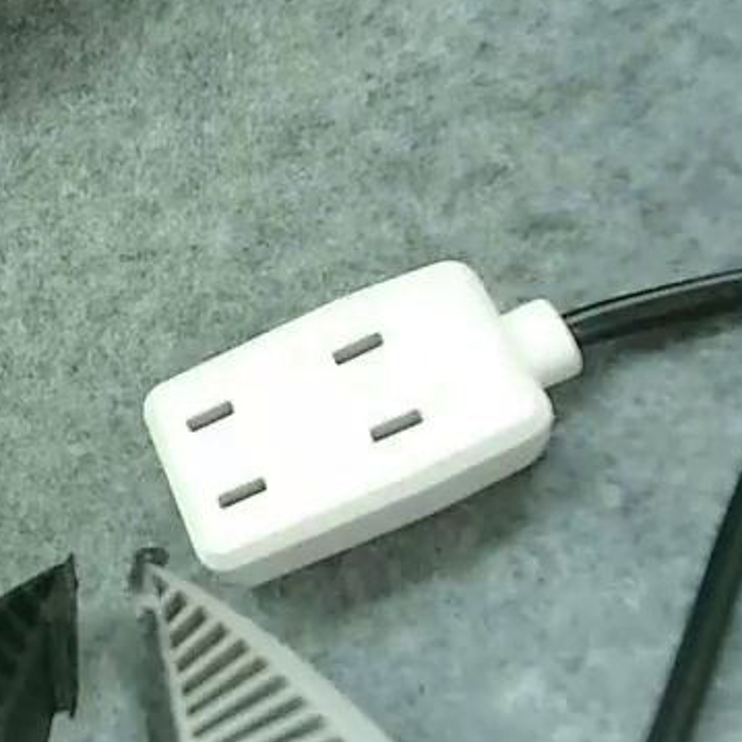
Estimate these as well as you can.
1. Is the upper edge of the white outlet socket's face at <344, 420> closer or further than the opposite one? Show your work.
Normal (right, down, forward): [-0.06, -0.40, -0.92]
Result: Further
